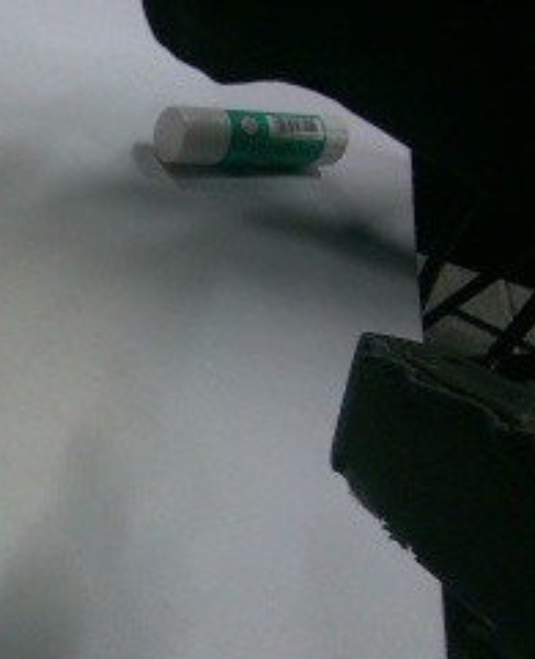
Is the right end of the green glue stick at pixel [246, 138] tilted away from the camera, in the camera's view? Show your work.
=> Ends: right [347, 141]; left [154, 136]
Axis, left to right (right, down, forward): (0.76, -0.06, 0.64)
Result: Yes.
